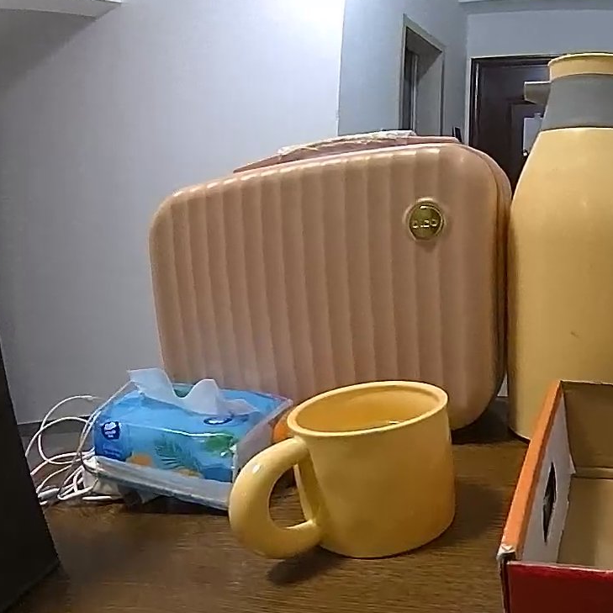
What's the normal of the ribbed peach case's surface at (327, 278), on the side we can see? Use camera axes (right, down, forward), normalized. x=-0.40, y=0.16, z=-0.90
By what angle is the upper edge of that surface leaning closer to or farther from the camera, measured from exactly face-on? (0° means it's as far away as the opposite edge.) closer to the camera by 7 degrees
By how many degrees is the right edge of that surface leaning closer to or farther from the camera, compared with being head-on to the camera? closer to the camera by 22 degrees
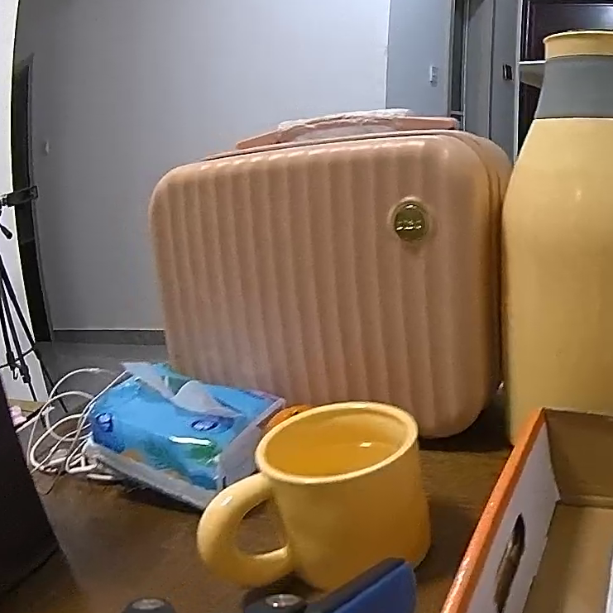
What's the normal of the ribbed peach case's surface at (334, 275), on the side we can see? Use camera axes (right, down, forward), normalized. x=-0.48, y=0.26, z=-0.84
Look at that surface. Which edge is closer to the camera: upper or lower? the upper edge
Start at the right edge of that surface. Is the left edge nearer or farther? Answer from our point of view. farther
